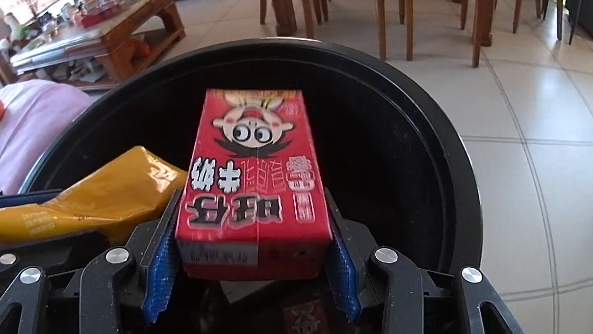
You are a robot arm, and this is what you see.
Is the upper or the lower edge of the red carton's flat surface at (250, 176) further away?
Upper
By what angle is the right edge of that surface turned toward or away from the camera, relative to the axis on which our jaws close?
Away by 1 degree
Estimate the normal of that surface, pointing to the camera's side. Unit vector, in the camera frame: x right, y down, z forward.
[0.13, -0.63, -0.77]
